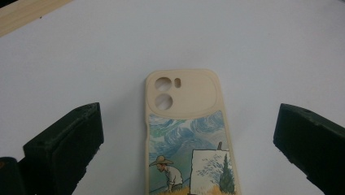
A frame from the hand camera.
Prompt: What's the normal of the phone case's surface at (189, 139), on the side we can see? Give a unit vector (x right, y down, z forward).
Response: x=0.05, y=-0.43, z=-0.90

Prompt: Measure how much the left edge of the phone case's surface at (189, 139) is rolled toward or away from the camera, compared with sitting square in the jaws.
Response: toward by 3°

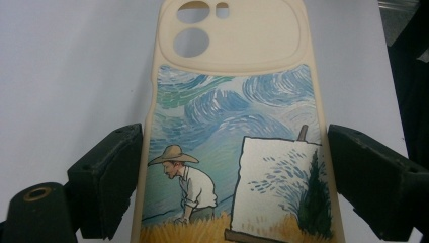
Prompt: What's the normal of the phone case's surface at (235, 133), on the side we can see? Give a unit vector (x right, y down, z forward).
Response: x=0.00, y=-0.33, z=-0.94

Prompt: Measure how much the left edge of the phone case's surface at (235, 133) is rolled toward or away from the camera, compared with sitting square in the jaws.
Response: 0°

